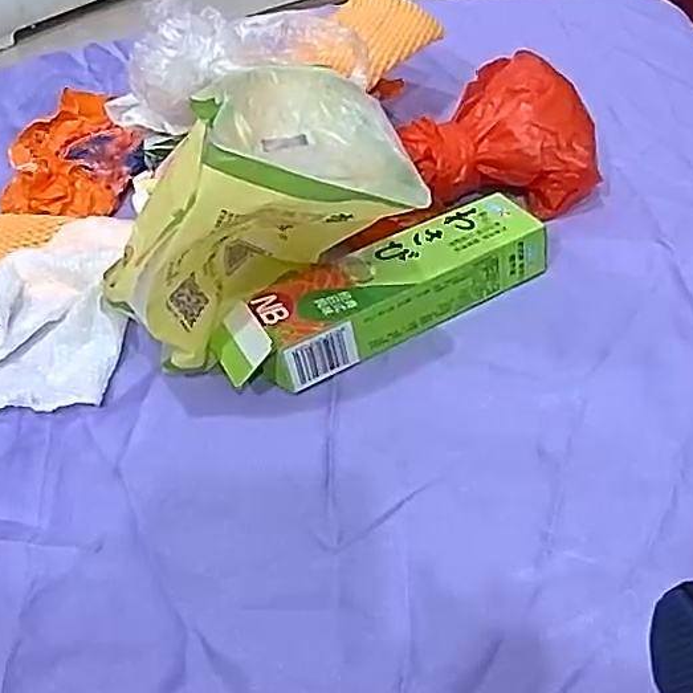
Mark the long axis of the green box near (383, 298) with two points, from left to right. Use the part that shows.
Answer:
(223, 377) and (542, 219)
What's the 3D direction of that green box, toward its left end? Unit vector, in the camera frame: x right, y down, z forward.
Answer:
[-0.86, 0.43, -0.28]
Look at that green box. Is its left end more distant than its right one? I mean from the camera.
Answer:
no
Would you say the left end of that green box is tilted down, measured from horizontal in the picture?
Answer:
yes
